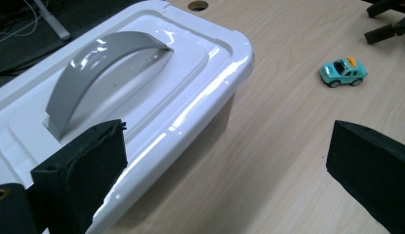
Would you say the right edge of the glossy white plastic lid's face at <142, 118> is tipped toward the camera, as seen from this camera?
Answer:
yes
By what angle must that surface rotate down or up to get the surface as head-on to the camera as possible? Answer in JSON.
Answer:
{"turn": "down", "degrees": 32}
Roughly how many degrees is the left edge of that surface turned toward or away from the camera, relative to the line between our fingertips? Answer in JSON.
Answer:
{"direction": "away", "degrees": 6}
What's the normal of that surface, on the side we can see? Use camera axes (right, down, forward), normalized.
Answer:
x=-0.12, y=-0.50, z=-0.86
